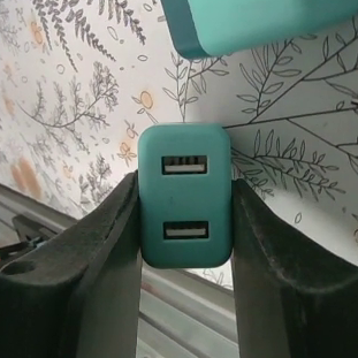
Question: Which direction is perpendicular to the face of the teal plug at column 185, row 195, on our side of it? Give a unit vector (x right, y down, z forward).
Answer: (-0.02, 0.12, -0.99)

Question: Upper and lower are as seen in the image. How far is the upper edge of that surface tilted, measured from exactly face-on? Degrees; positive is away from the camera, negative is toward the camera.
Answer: -9

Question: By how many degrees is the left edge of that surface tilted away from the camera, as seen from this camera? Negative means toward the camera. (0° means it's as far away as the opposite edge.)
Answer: 0

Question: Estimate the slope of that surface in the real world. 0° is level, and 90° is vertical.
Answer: 56°

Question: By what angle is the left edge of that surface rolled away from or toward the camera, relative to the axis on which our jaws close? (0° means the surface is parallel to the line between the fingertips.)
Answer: toward the camera by 1°

